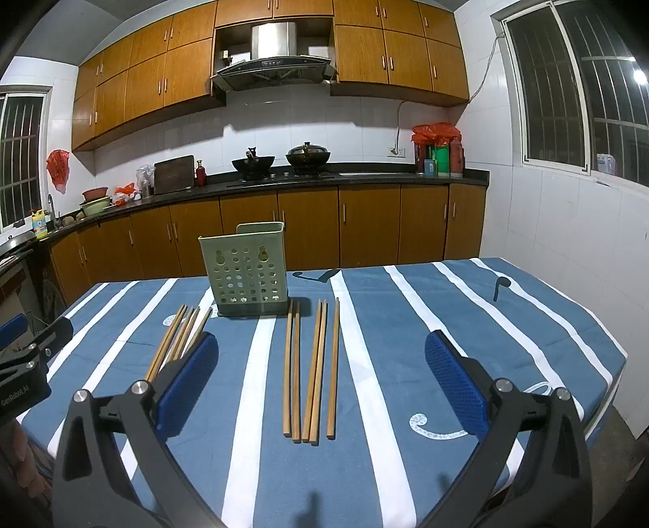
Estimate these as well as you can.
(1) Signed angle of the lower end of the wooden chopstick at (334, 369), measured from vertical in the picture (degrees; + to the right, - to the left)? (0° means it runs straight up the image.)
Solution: -3
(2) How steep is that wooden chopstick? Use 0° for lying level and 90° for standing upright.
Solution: 0°.
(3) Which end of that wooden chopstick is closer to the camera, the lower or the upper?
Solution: The lower end.
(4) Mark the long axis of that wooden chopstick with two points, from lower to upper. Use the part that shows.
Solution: (330, 439) and (337, 297)
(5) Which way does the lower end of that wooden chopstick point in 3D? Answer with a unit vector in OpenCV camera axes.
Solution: (-0.07, 0.39, -0.92)
